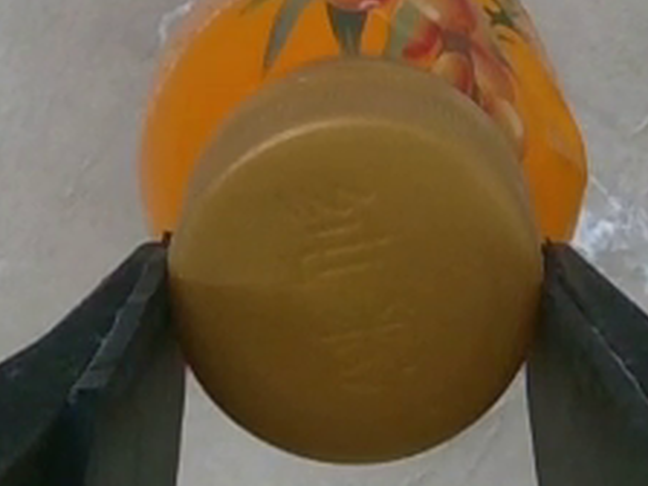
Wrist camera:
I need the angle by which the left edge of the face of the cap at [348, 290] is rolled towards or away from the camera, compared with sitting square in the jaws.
1 degree away from the camera.
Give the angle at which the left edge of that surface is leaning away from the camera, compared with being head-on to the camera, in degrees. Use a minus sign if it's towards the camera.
1
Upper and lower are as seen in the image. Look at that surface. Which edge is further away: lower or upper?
The lower edge.
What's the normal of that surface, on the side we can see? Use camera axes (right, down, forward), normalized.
[-0.04, 0.30, -0.95]
